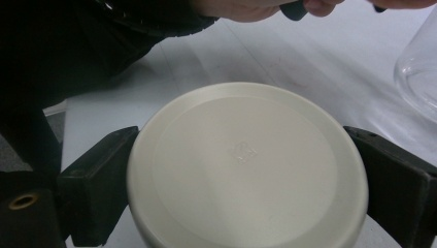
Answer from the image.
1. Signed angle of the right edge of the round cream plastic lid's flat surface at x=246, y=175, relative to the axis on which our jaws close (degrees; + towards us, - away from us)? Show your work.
Normal (right, down, forward): x=-0.02, y=-0.63, z=-0.78
Line between the fingertips: x=1.00, y=0.01, z=0.01
Result: 2
